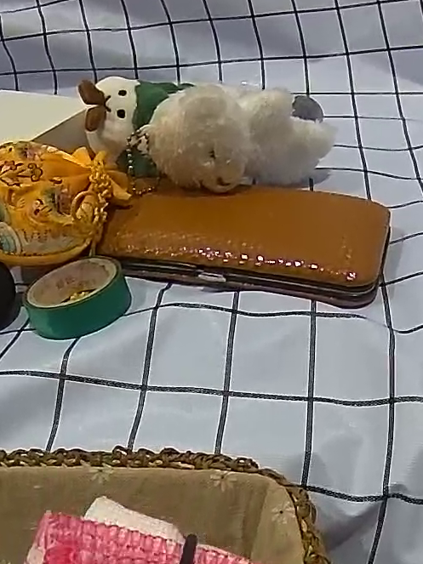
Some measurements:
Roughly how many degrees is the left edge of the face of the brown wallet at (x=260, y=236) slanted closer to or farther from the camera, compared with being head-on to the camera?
Farther by 2°
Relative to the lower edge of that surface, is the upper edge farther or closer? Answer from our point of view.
Farther
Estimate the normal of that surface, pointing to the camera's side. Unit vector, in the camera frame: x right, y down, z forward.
(-0.08, -0.76, -0.64)
